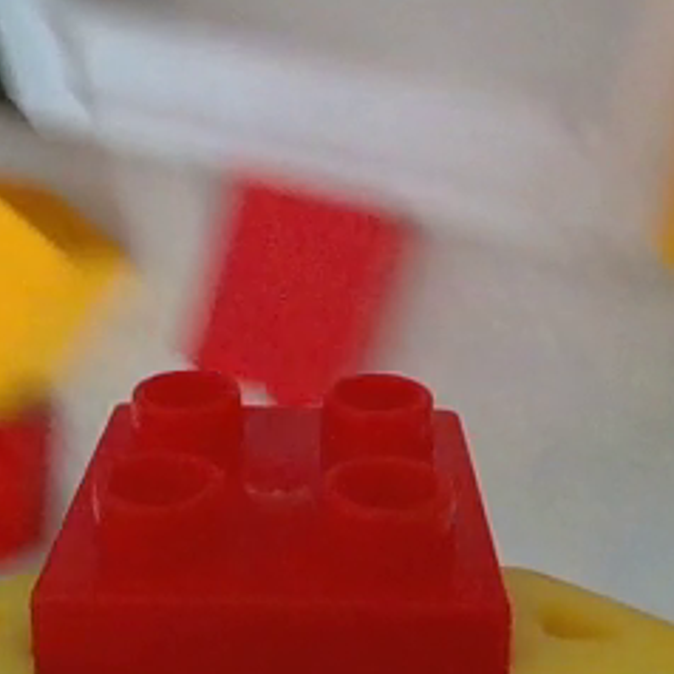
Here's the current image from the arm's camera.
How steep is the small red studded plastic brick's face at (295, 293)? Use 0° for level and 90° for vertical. 0°
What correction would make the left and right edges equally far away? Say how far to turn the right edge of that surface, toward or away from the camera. Turn it away from the camera by 16°
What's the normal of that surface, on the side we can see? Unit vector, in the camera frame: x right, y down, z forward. x=-0.24, y=0.05, z=-0.97
